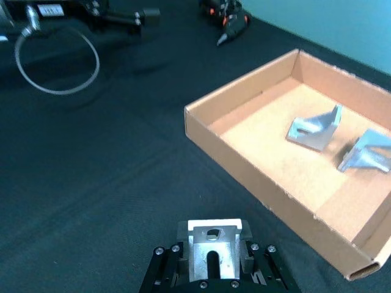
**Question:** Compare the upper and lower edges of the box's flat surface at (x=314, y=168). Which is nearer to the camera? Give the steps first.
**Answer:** Normal (right, down, forward): [0.02, -0.65, -0.76]
Result: The lower edge

